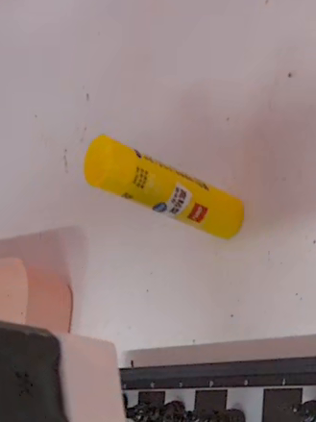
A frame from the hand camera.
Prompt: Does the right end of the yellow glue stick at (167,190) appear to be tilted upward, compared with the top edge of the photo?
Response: No

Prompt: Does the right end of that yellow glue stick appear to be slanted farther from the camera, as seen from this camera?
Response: Yes

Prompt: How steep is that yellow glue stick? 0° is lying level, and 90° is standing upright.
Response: 89 degrees

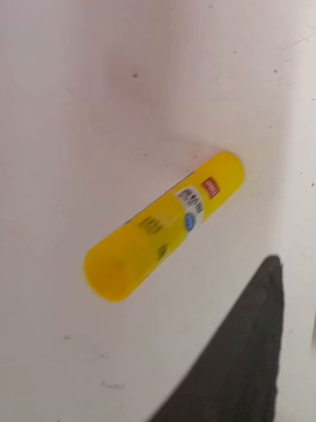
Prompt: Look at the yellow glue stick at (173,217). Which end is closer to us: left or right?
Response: Left

